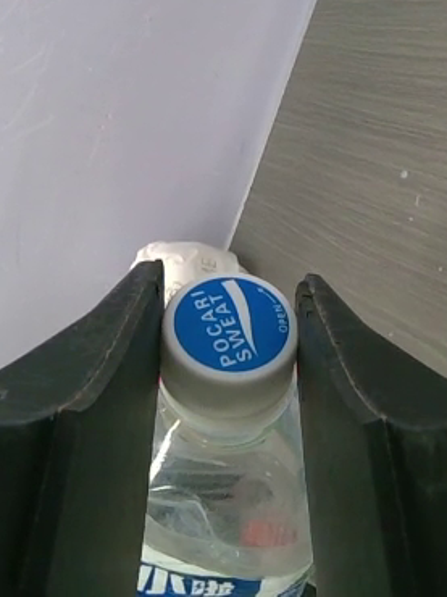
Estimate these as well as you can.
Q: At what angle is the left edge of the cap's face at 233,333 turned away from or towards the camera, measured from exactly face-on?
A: towards the camera by 5 degrees
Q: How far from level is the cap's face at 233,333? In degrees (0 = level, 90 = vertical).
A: 60 degrees
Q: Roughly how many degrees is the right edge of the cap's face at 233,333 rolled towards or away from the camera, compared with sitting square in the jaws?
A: away from the camera by 4 degrees
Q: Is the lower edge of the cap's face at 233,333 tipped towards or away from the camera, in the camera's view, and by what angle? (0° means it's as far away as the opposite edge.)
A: towards the camera by 32 degrees
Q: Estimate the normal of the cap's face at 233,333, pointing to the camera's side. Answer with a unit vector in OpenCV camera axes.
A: x=0.06, y=-0.57, z=-0.82
